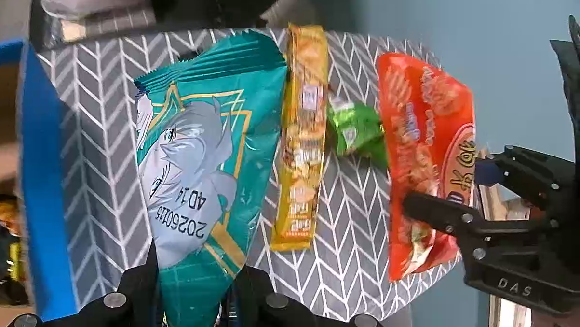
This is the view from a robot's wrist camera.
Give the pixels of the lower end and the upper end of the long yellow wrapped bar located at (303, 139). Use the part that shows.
(288, 253) and (307, 24)
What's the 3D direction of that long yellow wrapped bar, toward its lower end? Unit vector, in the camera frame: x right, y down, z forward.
(-0.11, 0.99, 0.00)
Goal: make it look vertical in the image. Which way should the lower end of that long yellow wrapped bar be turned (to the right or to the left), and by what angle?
turn it right by 5°
